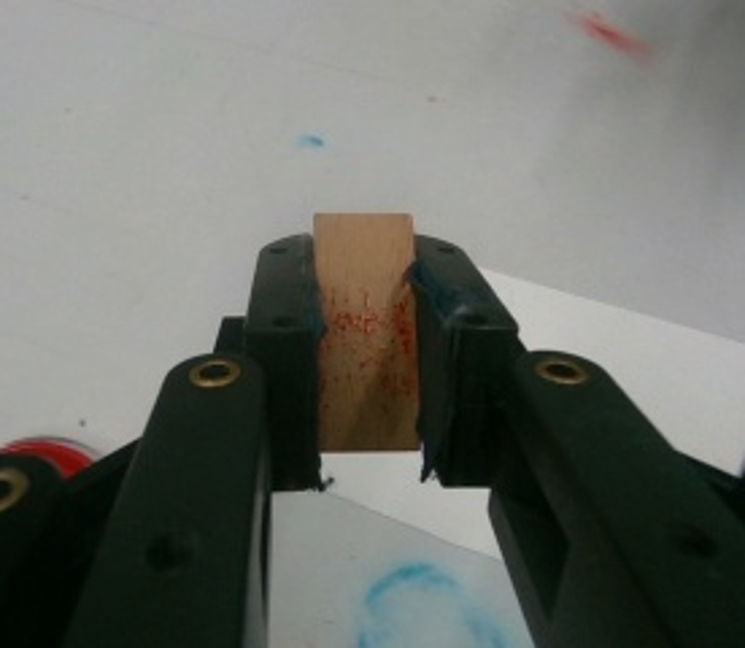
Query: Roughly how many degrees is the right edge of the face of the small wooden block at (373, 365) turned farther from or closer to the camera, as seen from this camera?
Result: farther by 8 degrees
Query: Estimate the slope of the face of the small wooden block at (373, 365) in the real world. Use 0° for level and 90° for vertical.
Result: 22 degrees
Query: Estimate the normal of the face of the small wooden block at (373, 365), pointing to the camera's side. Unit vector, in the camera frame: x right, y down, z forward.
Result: (0.13, -0.07, -0.99)
